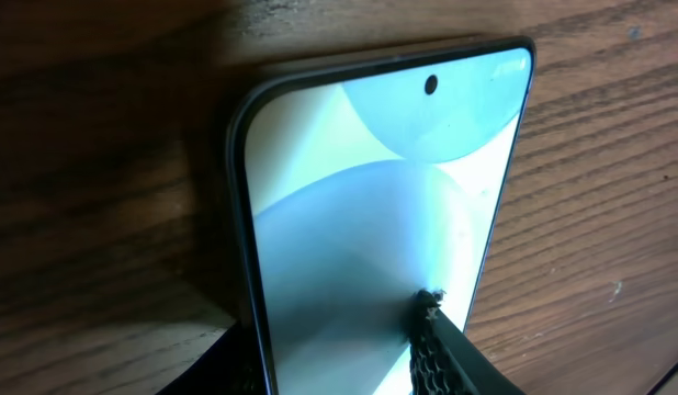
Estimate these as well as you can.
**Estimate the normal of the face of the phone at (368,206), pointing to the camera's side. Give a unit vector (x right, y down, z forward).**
x=0.42, y=0.42, z=-0.81

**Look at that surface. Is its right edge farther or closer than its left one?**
farther

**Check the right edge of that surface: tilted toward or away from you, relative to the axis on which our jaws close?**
away from me

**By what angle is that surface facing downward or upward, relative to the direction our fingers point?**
1° downward

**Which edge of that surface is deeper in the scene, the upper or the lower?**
the lower edge

